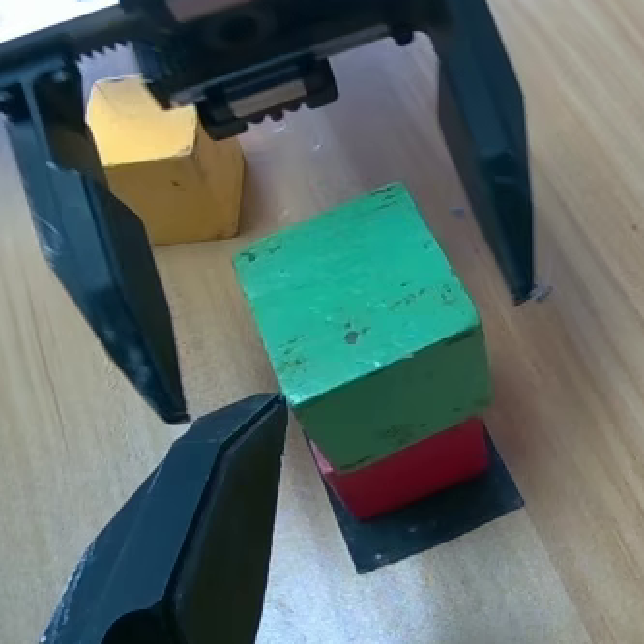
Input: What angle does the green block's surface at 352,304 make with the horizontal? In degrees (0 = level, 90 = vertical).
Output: 1°
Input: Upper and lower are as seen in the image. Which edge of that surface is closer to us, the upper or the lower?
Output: the lower edge
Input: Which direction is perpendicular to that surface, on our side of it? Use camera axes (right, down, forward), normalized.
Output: [-0.23, -0.53, -0.82]
